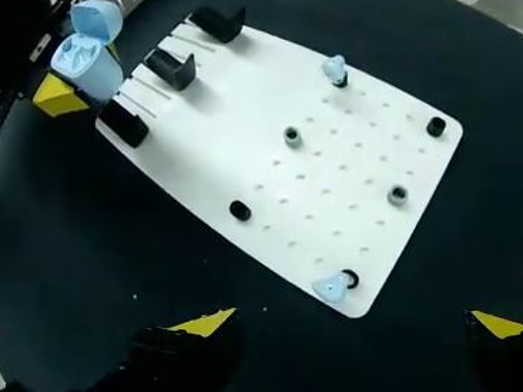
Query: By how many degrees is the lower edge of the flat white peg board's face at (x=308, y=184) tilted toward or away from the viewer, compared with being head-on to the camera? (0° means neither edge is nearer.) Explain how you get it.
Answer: Normal (right, down, forward): (-0.25, -0.30, -0.92)
Result: toward by 20°
